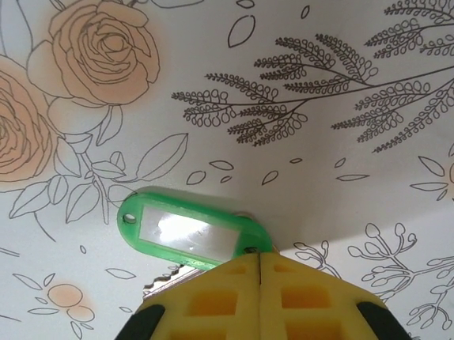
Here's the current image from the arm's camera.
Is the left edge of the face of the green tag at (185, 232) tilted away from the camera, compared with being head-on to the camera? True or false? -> True
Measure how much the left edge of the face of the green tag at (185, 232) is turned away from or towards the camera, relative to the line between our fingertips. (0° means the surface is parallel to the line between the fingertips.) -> Away by 2°
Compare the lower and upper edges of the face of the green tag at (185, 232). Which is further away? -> Lower
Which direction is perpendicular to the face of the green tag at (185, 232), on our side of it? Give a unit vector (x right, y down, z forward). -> [-0.11, 0.46, -0.88]
